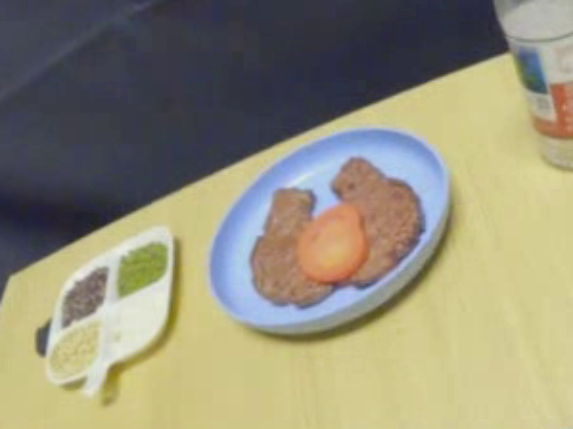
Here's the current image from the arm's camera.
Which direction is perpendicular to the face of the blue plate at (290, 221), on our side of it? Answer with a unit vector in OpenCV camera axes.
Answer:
[-0.49, -0.63, -0.60]
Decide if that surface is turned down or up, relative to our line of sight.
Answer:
up
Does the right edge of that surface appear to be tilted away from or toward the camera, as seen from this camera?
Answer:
toward the camera
